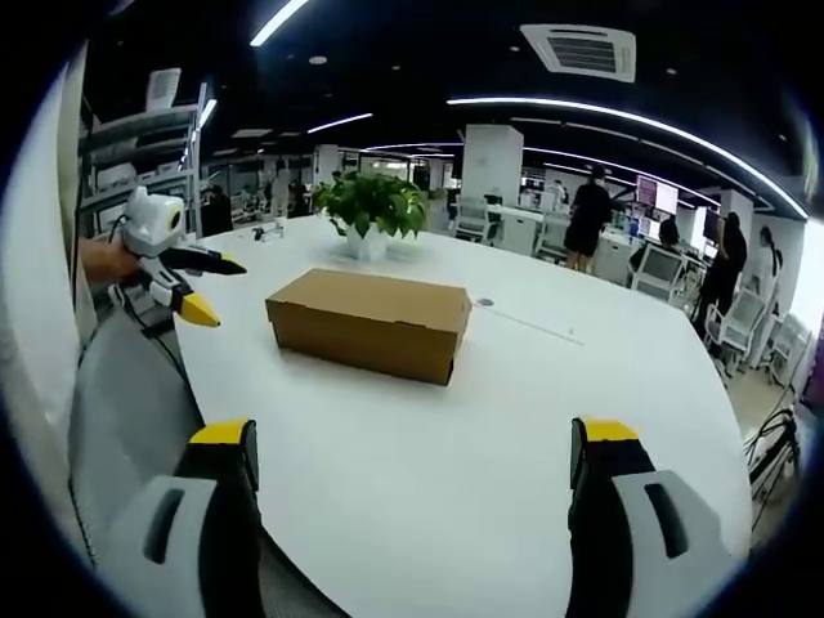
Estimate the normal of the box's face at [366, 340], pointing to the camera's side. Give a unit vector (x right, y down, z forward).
(-0.24, 0.45, -0.86)
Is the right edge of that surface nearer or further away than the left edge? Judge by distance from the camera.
nearer
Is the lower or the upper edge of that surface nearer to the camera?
the upper edge
